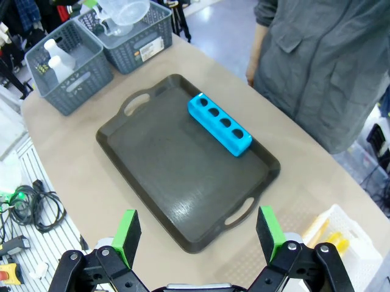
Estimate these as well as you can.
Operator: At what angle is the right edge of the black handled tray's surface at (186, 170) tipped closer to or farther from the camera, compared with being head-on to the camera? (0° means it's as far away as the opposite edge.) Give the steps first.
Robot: Normal (right, down, forward): (-0.06, -0.39, -0.92)
Result: Closer by 6°.
